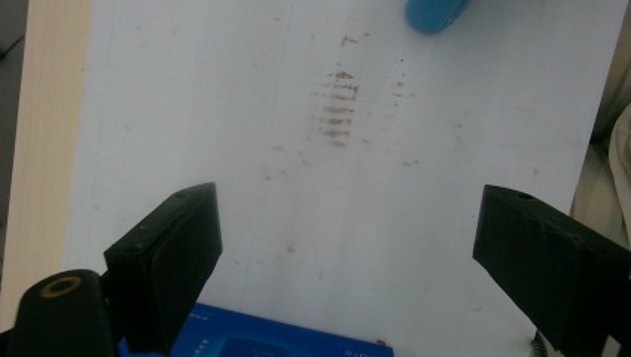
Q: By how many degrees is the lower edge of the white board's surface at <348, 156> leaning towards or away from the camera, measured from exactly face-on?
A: 2 degrees away
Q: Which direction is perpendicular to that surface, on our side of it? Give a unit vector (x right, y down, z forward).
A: [-0.07, 0.10, -0.99]
